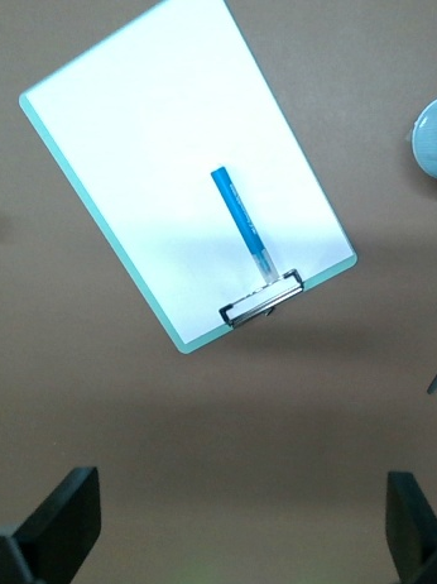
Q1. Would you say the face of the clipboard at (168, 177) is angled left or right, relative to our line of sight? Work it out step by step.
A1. Normal (right, down, forward): x=-0.14, y=0.25, z=-0.96
Result: Left

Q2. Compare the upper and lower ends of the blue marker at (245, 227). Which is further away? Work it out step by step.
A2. Ends: upper (216, 169); lower (273, 282)
Axis, lower to upper (right, down, forward): x=-0.47, y=-0.85, z=-0.25
Result: Lower

